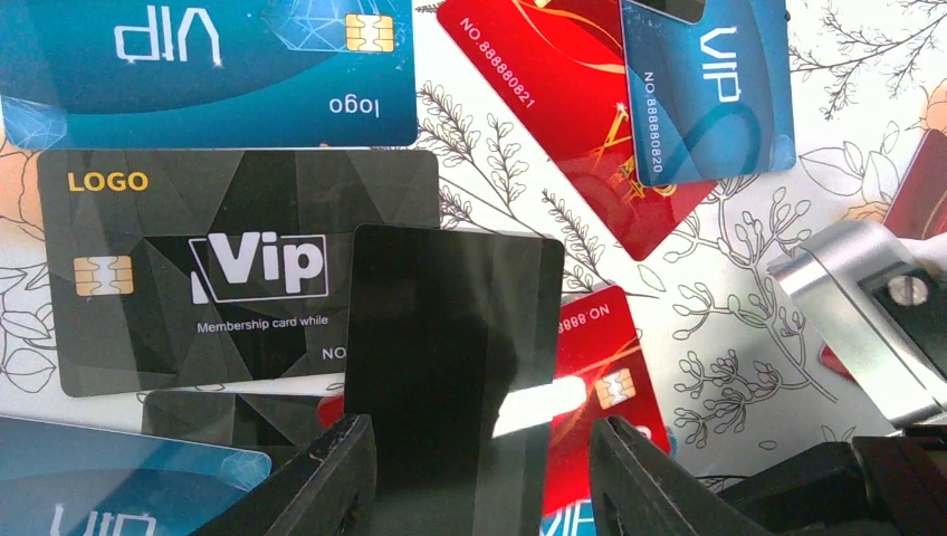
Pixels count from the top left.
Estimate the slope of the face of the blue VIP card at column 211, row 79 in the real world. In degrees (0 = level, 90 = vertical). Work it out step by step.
Normal (right, down, forward): [0.23, 0.08, -0.97]
Up: [0.23, 0.08, -0.97]
Result: 0°.
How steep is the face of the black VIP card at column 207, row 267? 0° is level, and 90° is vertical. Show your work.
Normal (right, down, forward): [0.22, 0.08, -0.97]
Up: [0.23, 0.08, -0.97]
Result: 0°.
